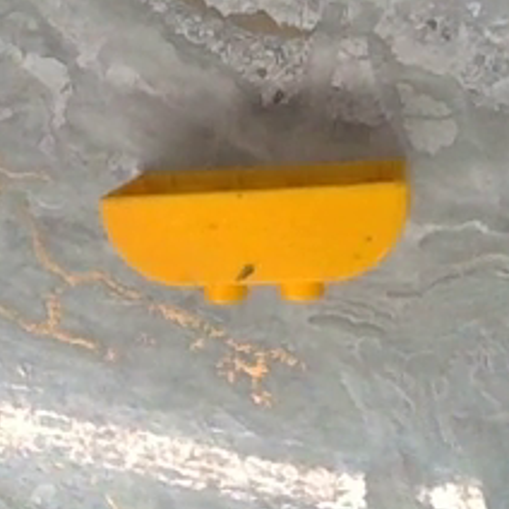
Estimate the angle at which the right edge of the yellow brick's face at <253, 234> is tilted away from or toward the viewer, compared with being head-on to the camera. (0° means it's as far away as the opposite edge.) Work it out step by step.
Normal (right, down, forward): x=-0.16, y=0.29, z=-0.94
Result: Toward the viewer by 10 deg
